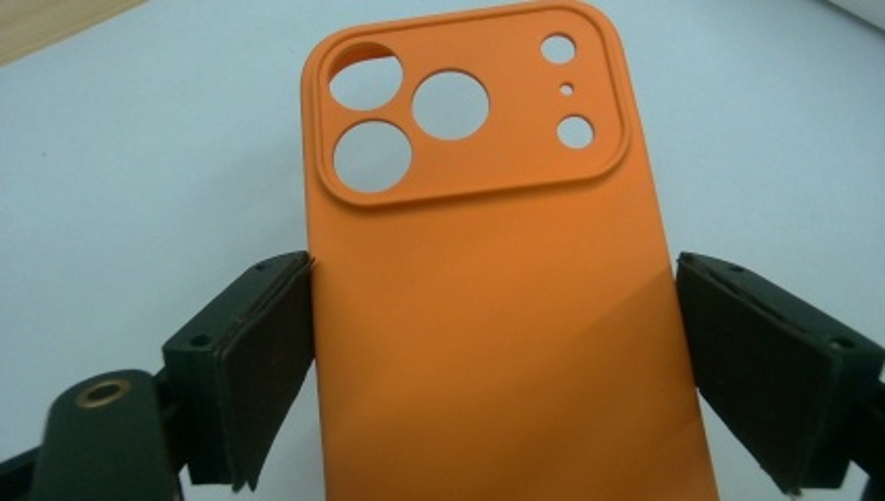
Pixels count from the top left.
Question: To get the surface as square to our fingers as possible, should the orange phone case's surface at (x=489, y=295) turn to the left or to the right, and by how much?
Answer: turn it right by 3 degrees

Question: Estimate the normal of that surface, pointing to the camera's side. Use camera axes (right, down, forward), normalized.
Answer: (-0.05, -0.11, -0.99)

